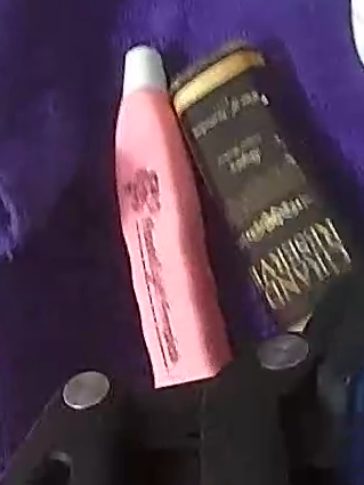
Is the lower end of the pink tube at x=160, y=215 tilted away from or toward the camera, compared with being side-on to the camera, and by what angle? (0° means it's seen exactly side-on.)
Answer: Toward by 22°.
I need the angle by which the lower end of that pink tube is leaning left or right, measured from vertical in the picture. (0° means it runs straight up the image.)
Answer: Right by 9°.
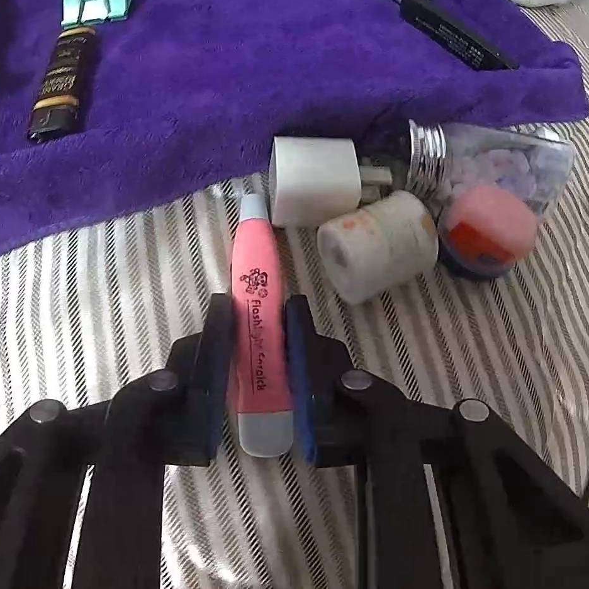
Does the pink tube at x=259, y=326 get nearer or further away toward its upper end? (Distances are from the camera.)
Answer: Further away.
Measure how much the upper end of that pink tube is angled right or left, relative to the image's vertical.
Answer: Left by 3°.
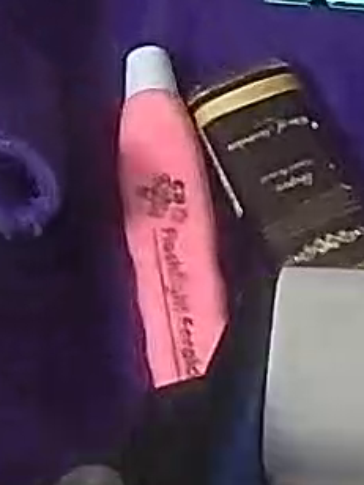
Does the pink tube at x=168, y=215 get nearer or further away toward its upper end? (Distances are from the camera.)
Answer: Further away.
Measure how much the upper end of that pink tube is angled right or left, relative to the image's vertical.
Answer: Left by 8°.
